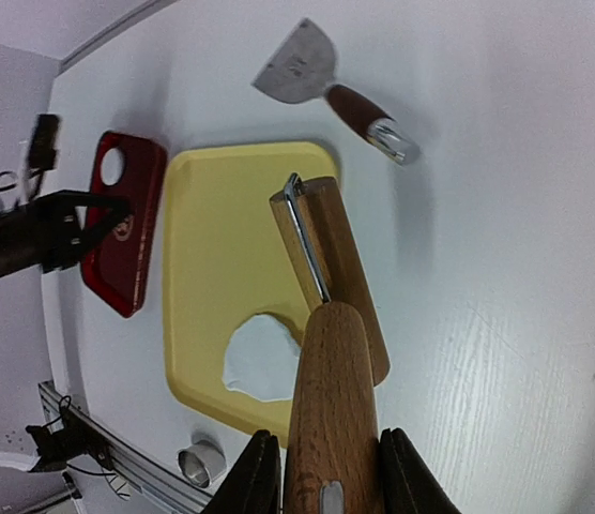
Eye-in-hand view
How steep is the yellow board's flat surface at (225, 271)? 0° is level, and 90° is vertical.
0°
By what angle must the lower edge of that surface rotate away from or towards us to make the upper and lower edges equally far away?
turn it towards us by 8°
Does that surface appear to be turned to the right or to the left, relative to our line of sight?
to the left
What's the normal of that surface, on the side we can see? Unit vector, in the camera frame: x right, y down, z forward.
[-0.51, 0.07, -0.86]
